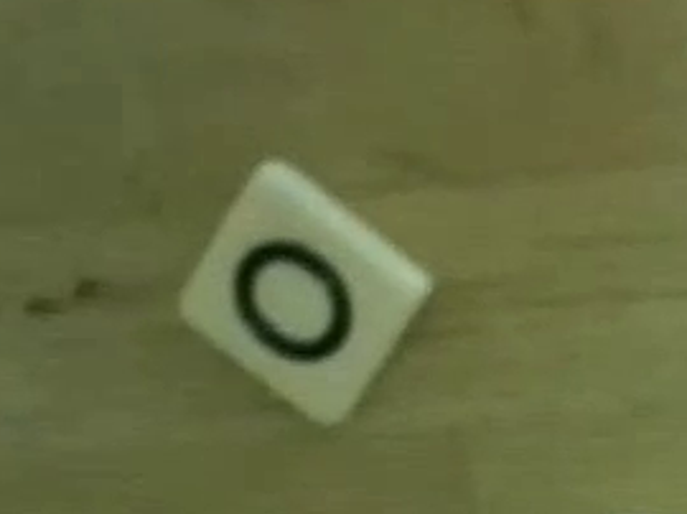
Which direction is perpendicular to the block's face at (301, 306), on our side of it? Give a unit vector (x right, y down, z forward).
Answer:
(-0.37, 0.12, -0.92)
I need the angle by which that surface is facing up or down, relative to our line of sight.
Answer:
9° down.
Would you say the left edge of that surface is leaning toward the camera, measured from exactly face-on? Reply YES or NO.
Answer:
NO
